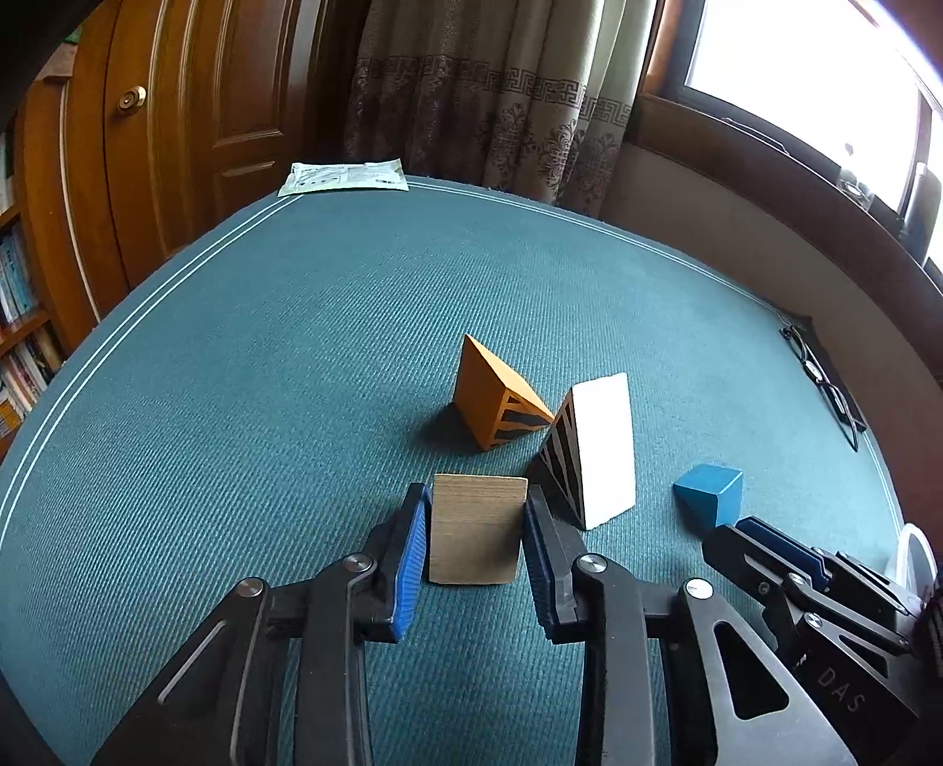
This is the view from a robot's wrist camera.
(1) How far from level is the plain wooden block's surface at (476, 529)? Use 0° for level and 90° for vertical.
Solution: 44 degrees
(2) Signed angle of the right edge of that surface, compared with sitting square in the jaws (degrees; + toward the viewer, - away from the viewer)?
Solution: -2
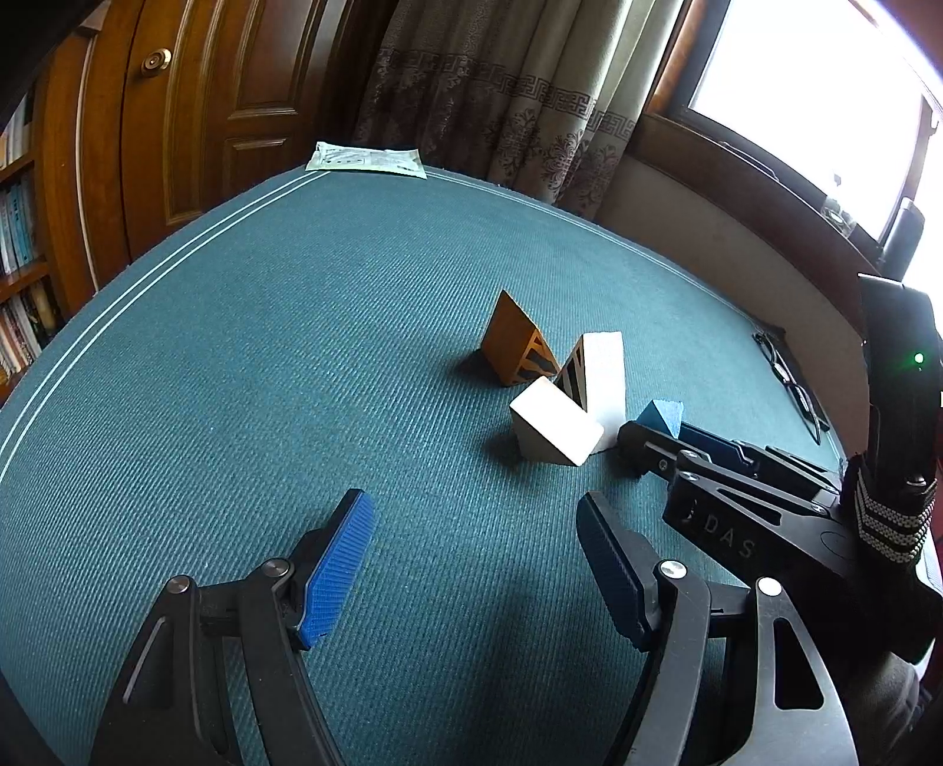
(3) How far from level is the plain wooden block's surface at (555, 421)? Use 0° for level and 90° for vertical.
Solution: 11 degrees
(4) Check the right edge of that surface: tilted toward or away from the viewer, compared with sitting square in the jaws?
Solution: away
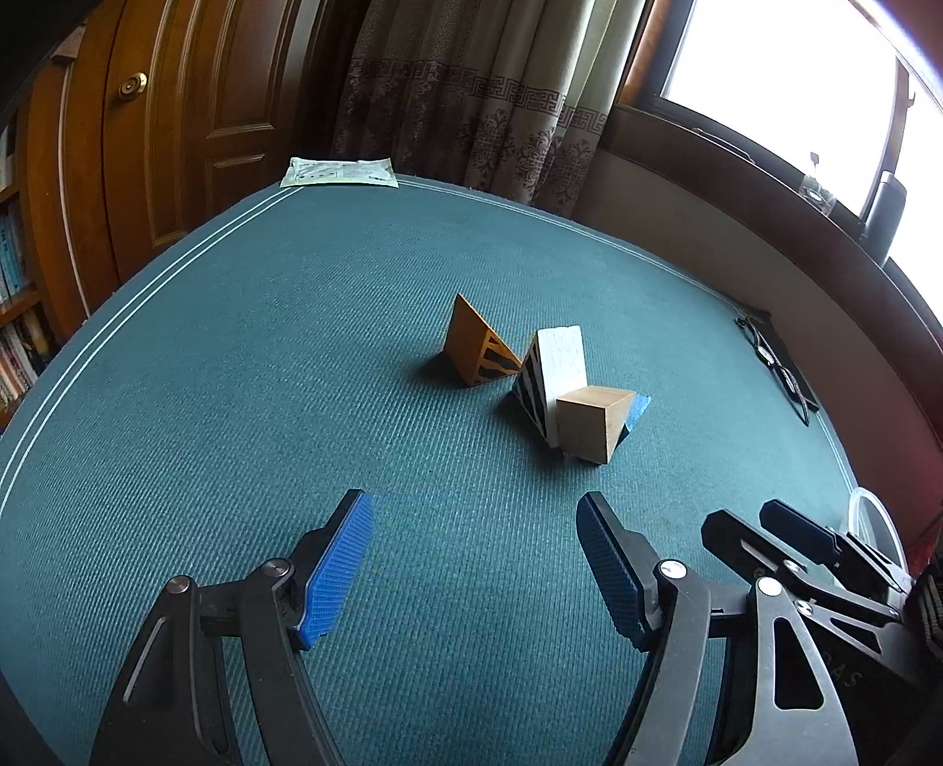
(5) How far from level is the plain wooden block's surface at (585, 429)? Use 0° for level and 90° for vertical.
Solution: 90 degrees
